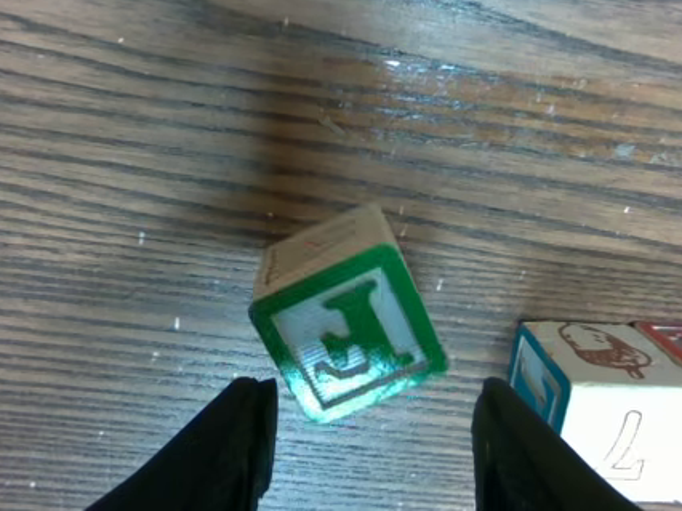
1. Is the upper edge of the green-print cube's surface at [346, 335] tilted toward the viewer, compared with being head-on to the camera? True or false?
true
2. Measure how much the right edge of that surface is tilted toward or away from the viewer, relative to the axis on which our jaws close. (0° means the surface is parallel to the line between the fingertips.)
away by 3 deg
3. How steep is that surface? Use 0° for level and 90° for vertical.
8 deg
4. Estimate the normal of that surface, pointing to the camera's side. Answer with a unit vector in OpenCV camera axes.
(0.03, 0.20, -0.98)
